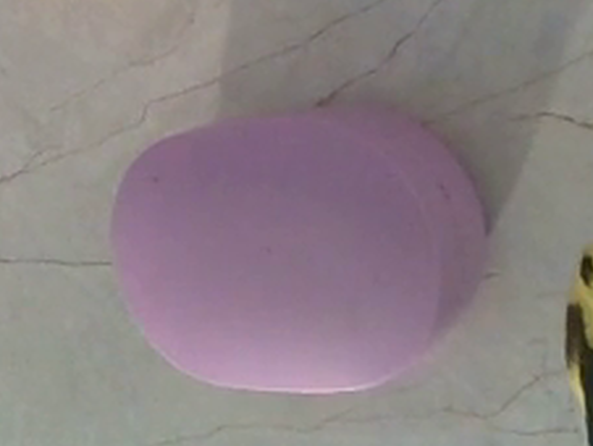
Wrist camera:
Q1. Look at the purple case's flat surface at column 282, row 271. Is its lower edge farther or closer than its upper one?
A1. farther

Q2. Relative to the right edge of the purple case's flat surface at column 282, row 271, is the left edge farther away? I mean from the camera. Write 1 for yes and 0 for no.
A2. 1

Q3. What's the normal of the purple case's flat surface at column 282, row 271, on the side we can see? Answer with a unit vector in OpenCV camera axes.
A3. [-0.51, 0.21, -0.83]

